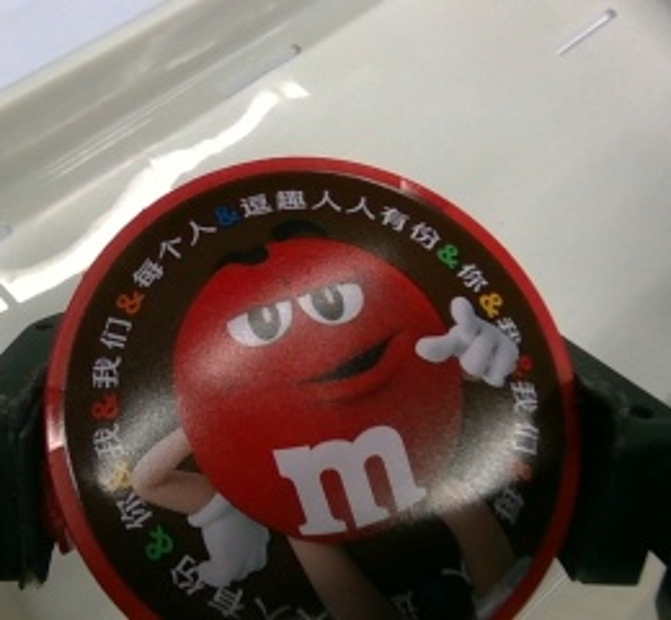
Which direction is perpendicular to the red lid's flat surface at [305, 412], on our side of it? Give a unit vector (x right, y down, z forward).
[0.23, -0.20, -0.95]
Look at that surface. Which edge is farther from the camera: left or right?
right
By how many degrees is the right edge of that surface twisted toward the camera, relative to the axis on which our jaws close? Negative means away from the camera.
-3
